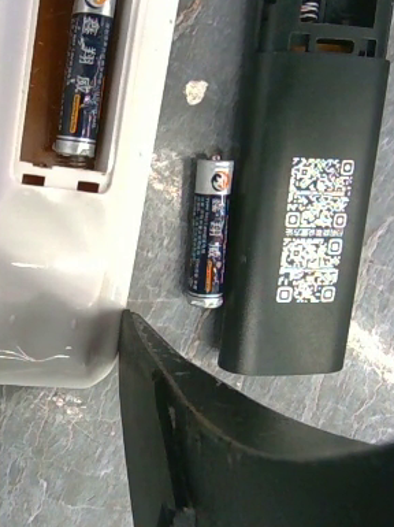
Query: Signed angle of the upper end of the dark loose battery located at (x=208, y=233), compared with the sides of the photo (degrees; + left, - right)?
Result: -5
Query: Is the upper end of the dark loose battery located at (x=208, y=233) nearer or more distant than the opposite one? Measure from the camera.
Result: nearer
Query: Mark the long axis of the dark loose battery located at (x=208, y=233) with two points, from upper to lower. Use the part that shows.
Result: (x=214, y=159) and (x=203, y=306)
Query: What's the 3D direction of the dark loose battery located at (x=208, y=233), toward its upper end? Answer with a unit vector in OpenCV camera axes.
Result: (0.07, -0.98, -0.20)
